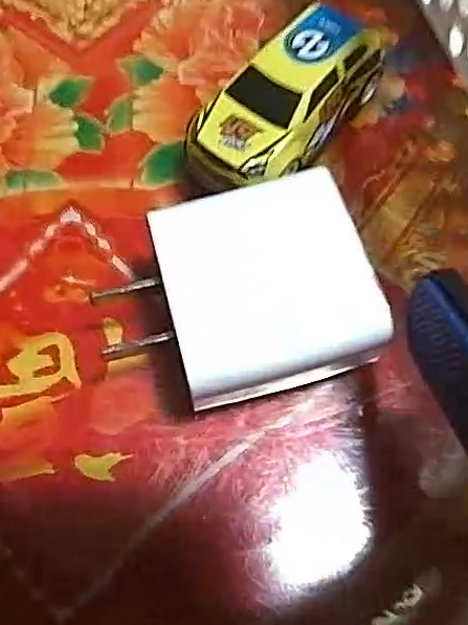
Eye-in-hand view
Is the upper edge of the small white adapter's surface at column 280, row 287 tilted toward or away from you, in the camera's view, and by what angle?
22° away from me.

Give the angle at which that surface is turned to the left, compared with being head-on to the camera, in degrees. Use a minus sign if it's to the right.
-5

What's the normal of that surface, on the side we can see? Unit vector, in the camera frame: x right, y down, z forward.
x=0.02, y=-0.34, z=-0.94

